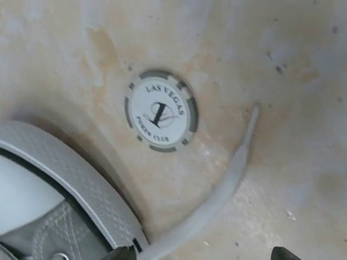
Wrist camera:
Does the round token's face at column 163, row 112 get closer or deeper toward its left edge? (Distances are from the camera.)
deeper
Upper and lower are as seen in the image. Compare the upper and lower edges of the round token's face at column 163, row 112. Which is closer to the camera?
upper
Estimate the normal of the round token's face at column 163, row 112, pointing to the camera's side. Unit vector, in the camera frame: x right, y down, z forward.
x=-0.48, y=0.28, z=-0.83
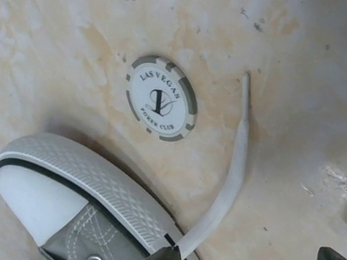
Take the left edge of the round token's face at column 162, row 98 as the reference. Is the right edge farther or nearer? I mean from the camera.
nearer
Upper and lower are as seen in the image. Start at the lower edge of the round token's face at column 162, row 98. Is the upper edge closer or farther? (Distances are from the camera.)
closer
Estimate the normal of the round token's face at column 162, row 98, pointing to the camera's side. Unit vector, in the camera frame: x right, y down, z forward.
x=-0.63, y=0.37, z=-0.69
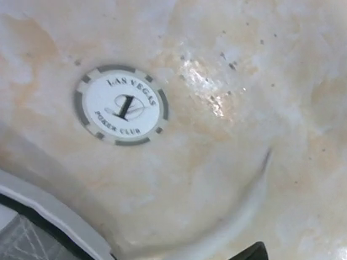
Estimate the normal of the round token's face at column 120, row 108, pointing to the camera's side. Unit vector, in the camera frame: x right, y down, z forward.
x=0.18, y=0.02, z=-0.98
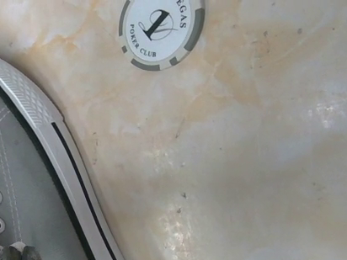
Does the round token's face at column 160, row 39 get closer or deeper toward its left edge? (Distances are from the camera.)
deeper
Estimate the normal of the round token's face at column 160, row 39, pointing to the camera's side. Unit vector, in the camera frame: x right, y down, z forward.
x=-0.44, y=0.10, z=-0.89
